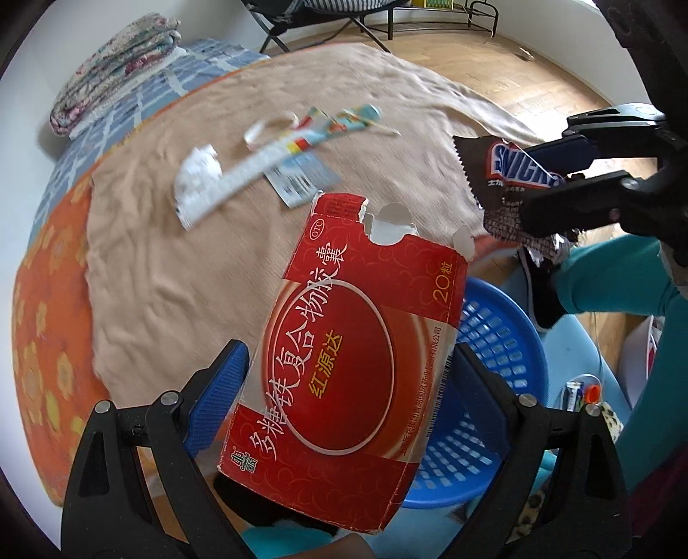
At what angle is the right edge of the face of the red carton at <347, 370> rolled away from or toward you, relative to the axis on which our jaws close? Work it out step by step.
Normal (right, down, forward): [-0.10, -0.38, -0.92]
Line between the fingertips: [1.00, 0.01, 0.01]
Result: 6° toward me
